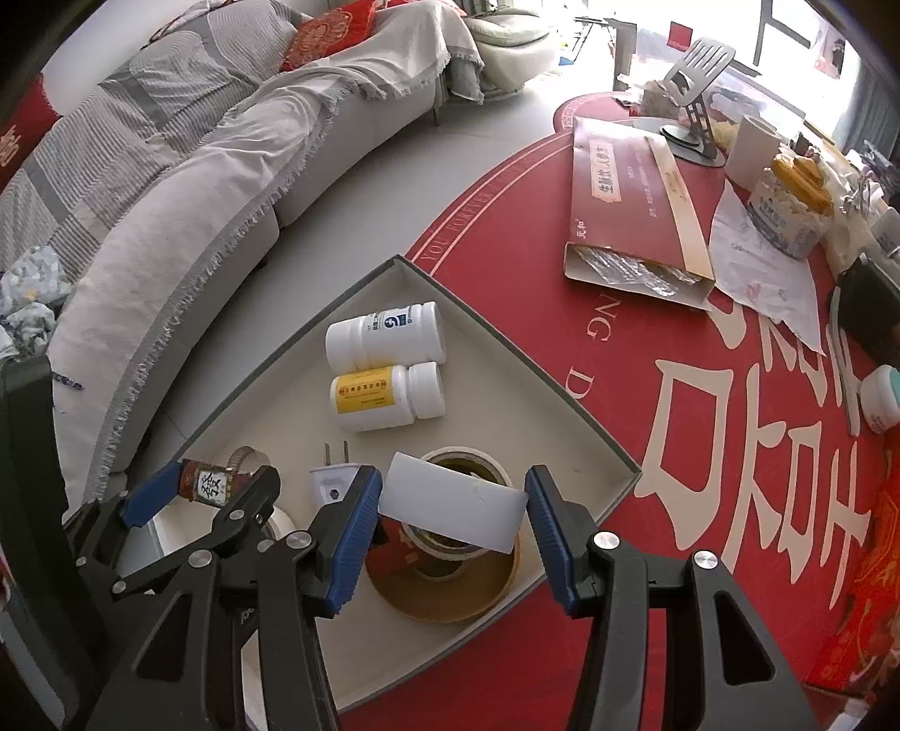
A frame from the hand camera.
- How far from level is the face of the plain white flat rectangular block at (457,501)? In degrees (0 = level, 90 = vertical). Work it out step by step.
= Normal (right, down, forward): x=-0.08, y=-0.39, z=-0.92
Up: x=-0.13, y=-0.45, z=-0.88
Result: 5°
